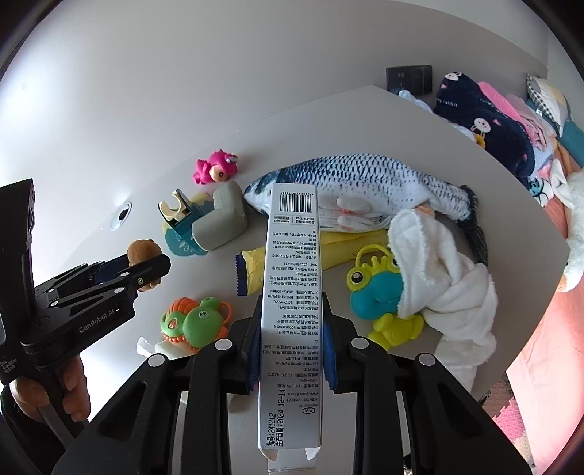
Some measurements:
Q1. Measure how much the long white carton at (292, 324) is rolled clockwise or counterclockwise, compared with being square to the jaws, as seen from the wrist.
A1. Clockwise by 1 degree.

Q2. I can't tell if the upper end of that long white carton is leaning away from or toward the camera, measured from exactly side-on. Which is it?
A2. Away from the camera.

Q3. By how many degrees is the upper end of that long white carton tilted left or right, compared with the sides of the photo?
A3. Right by 1 degree.

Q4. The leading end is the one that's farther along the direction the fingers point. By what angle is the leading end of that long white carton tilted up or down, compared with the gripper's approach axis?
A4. Up by 49 degrees.

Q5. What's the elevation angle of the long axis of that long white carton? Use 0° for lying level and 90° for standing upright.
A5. 4 degrees.

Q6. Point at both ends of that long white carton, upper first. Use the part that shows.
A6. (294, 183) and (289, 460)

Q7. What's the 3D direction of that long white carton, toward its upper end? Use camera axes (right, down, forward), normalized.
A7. [0.01, -0.88, 0.48]

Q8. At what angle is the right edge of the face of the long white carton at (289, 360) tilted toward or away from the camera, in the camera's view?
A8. Away from the camera by 3 degrees.

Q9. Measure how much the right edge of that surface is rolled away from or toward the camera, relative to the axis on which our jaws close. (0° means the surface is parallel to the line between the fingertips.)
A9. Away from the camera by 3 degrees.

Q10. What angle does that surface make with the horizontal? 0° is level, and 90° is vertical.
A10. 17 degrees.

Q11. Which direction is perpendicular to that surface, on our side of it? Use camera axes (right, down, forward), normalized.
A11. [0.06, -0.49, -0.87]

